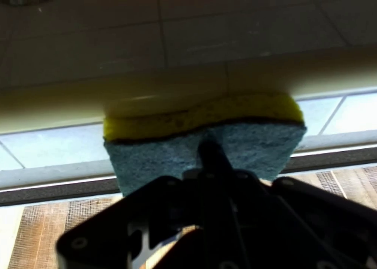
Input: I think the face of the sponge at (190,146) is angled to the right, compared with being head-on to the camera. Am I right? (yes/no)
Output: Yes.
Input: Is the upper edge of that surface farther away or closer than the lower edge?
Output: Closer.
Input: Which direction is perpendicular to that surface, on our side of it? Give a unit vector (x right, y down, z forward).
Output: (0.14, 0.69, -0.71)
